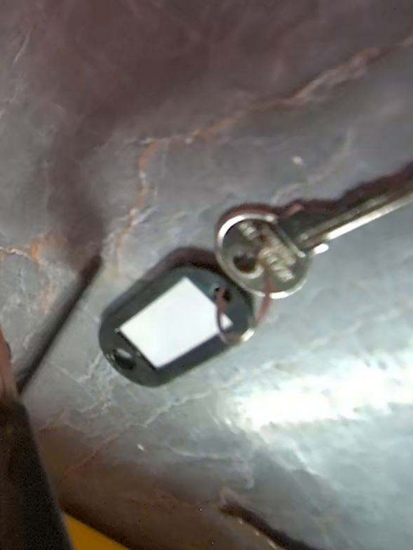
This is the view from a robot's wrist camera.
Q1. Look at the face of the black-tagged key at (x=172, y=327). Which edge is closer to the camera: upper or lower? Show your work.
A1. Normal (right, down, forward): [-0.30, 0.51, -0.81]
Result: Upper.

